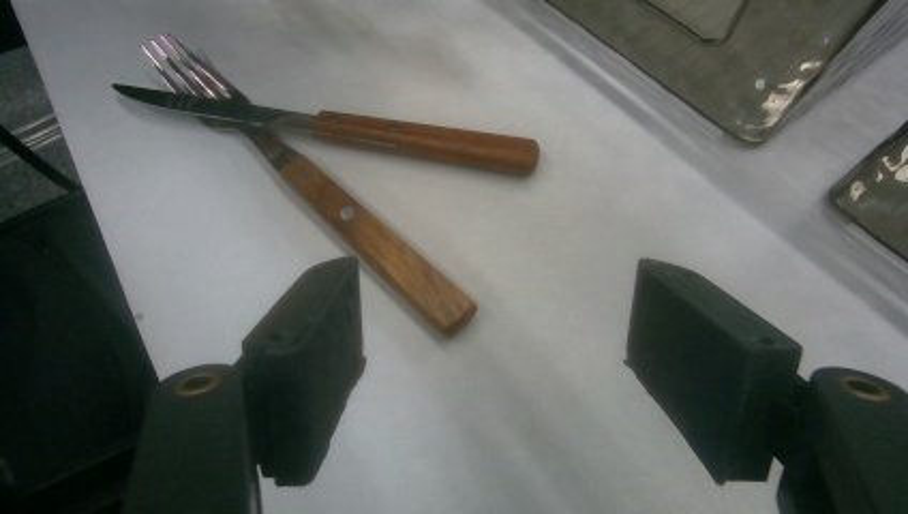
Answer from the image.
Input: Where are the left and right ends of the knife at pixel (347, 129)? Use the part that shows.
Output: (114, 91) and (537, 160)
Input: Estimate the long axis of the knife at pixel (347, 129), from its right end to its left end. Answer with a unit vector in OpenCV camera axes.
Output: x=-0.97, y=-0.20, z=0.16
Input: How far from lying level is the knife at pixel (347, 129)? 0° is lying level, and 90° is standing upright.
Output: 1 degree
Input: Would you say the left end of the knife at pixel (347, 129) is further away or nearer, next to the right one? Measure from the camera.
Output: Further away
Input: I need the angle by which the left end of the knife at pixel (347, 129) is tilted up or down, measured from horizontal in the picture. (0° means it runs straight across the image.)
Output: Up by 9 degrees
